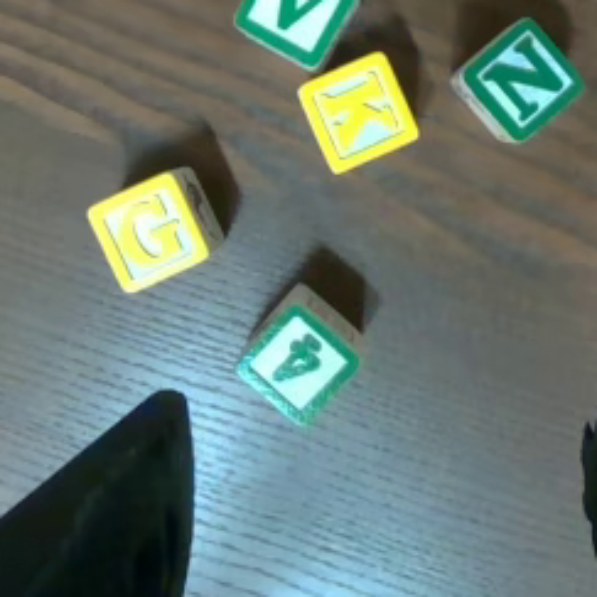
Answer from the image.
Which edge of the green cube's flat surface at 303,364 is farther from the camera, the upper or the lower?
Lower
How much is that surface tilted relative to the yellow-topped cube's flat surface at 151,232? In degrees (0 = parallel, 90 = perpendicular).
1 degree
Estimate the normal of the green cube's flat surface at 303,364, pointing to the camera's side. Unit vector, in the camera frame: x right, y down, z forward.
(-0.07, 0.20, -0.98)
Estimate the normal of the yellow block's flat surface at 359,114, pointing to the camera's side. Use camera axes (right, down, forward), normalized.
(-0.07, 0.23, -0.97)
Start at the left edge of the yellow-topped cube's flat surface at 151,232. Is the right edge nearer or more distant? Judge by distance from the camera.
Nearer
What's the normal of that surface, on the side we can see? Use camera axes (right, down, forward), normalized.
(-0.07, 0.22, -0.97)
